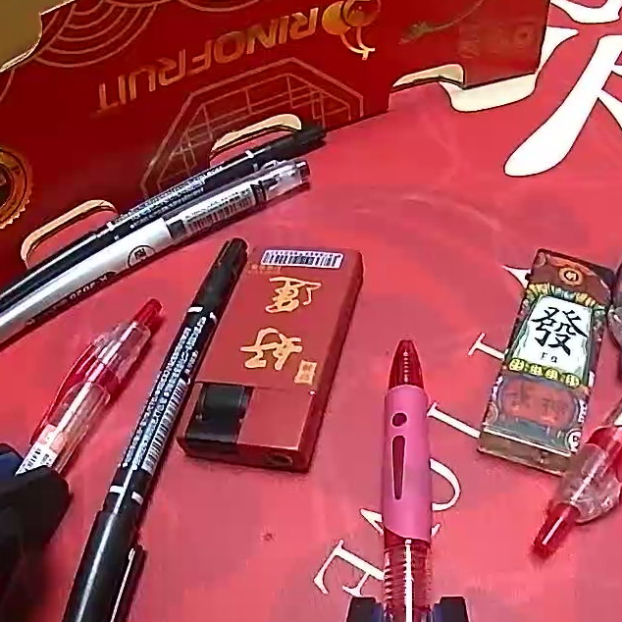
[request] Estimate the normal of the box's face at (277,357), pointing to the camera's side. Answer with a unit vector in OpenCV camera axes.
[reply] x=-0.16, y=-0.65, z=-0.74
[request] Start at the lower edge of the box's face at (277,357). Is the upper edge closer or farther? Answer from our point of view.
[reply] farther
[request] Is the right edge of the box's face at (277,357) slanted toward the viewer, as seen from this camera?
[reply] yes
